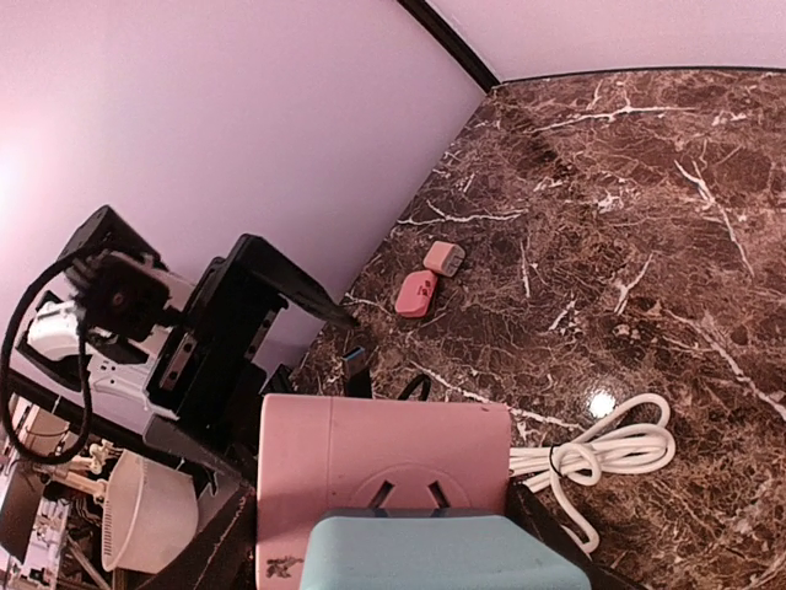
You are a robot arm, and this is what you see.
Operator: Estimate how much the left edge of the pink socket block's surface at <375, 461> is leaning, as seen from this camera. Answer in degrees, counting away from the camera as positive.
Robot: -7
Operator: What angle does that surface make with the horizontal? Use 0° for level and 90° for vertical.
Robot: 58 deg
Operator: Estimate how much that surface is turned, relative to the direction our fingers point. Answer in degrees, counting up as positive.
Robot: 43
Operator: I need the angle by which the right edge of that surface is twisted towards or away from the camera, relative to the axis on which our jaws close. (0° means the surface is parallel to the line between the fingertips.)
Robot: away from the camera by 9 deg
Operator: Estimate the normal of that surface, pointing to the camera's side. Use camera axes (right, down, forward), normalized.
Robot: [0.16, -0.29, -0.94]
